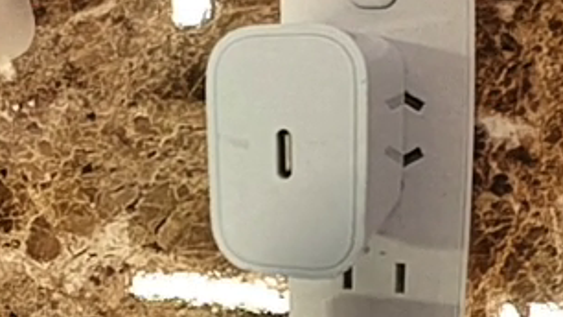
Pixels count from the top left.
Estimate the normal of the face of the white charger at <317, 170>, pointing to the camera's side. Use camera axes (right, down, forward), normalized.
x=-0.33, y=0.16, z=-0.93
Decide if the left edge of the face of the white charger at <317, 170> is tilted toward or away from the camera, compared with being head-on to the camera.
away from the camera
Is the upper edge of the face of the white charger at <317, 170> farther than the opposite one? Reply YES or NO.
NO
